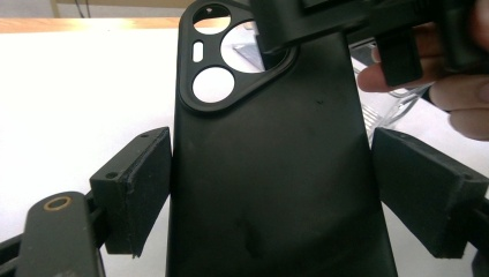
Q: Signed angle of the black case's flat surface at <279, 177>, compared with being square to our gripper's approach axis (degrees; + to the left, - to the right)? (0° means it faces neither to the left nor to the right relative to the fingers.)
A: 3
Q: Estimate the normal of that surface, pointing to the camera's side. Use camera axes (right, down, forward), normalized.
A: x=-0.05, y=-0.26, z=-0.96
